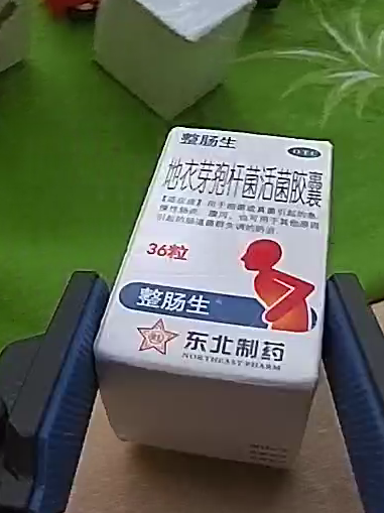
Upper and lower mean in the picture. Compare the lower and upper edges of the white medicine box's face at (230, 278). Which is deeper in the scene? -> Upper.
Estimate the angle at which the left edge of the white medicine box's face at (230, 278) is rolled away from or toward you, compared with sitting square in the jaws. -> 0°.
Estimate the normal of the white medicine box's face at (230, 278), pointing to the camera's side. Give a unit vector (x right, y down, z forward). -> (-0.01, -0.55, -0.84)
